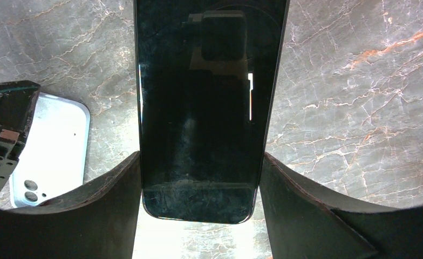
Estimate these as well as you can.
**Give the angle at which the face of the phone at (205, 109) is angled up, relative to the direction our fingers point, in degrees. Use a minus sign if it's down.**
32

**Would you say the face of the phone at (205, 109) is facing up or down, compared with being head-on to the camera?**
Down.

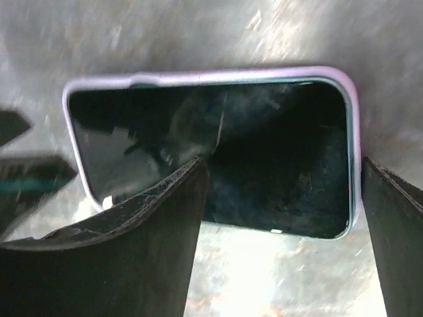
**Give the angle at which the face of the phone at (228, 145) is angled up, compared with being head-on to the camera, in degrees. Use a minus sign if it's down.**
-24

